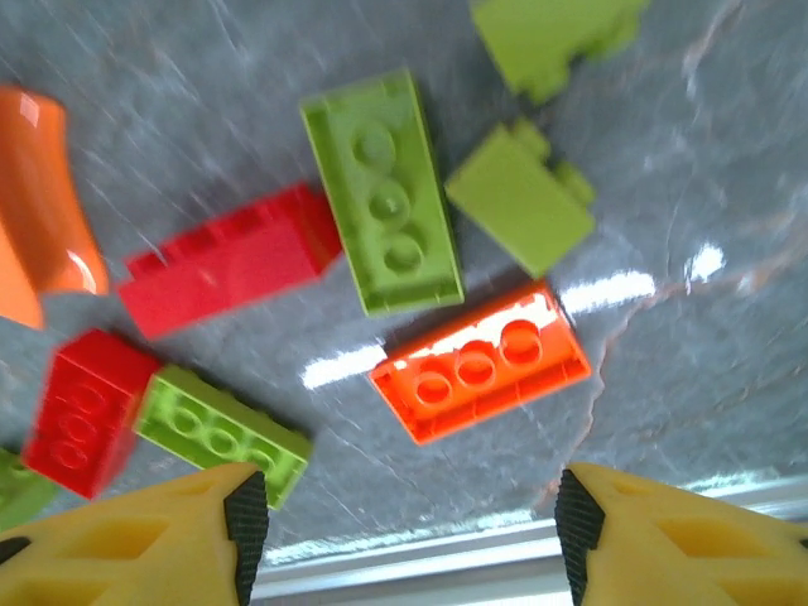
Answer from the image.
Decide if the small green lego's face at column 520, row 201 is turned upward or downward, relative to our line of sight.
down
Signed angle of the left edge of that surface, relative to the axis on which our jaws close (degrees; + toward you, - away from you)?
-10
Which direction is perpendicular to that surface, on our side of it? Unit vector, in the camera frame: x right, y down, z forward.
[-0.18, 0.41, -0.89]
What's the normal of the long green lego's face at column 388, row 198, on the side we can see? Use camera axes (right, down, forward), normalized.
[-0.18, 0.40, -0.90]
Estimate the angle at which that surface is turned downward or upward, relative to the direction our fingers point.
up by 2 degrees
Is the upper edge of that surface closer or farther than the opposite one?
closer
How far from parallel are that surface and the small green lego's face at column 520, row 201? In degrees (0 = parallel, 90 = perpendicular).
1 degree
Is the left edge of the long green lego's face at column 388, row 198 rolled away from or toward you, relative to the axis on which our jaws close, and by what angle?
away by 10 degrees
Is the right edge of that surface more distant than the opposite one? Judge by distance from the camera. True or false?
false
